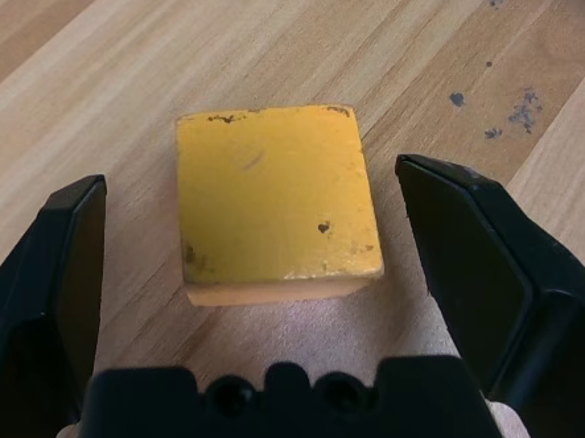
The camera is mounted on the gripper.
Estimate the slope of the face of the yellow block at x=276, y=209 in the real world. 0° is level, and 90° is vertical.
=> 2 deg
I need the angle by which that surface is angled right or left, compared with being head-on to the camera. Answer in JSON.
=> {"direction": "right", "degrees": 4}
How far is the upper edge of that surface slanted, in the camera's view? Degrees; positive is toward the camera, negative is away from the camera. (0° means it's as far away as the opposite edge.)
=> -16
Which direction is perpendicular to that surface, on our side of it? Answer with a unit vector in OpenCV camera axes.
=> x=0.09, y=-0.26, z=-0.96
